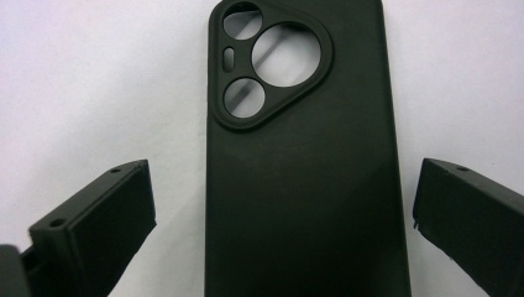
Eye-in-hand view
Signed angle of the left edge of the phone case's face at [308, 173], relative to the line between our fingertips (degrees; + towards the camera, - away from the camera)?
-7
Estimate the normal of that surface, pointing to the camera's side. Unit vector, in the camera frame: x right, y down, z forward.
[-0.12, -0.14, -0.98]
